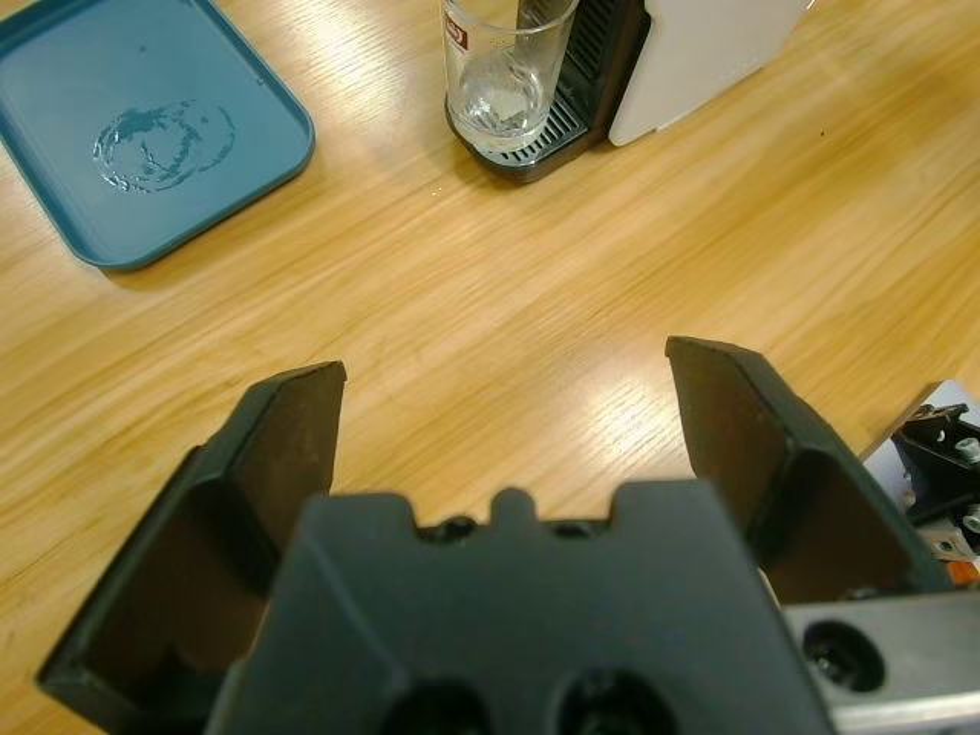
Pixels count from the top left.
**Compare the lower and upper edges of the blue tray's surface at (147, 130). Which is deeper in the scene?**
upper

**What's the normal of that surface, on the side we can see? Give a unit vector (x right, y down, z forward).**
x=0.08, y=-0.27, z=-0.96

